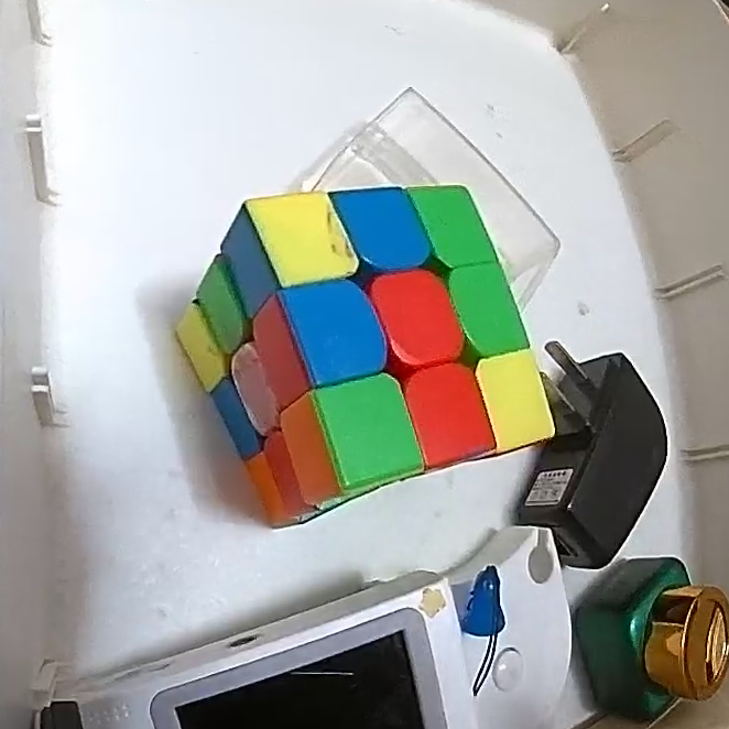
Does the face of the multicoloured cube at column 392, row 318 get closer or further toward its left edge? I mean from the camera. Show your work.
Normal (right, down, forward): x=0.45, y=-0.27, z=-0.85
Result: Closer.

